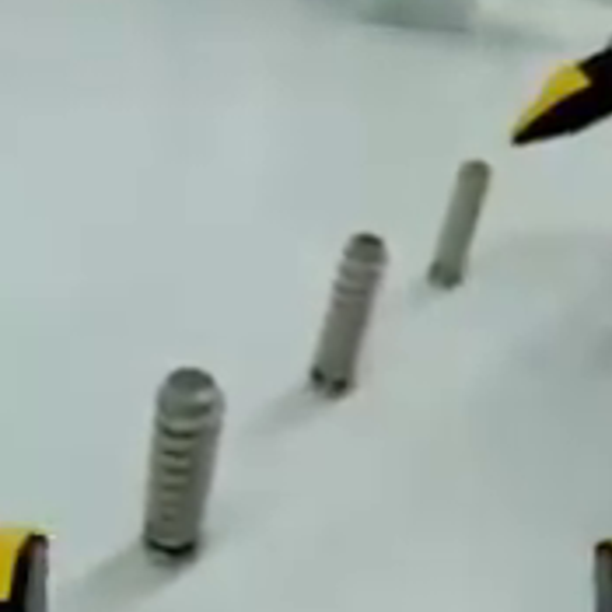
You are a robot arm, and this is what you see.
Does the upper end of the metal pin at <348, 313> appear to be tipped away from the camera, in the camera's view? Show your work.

Ends: upper <370, 234>; lower <326, 392>
Axis, lower to upper (right, down, forward): x=0.19, y=-0.81, z=-0.55
Result: no

